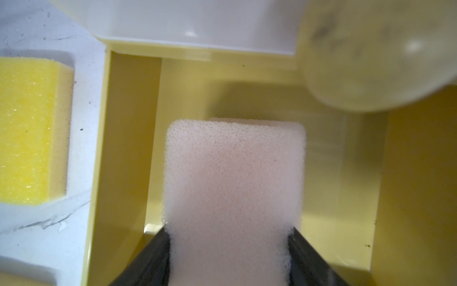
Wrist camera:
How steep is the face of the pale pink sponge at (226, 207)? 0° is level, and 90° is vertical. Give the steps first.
Normal (right, down, forward): x=0.01, y=-0.05, z=-1.00
Up: x=-0.06, y=-0.01, z=-1.00
Result: 5 degrees
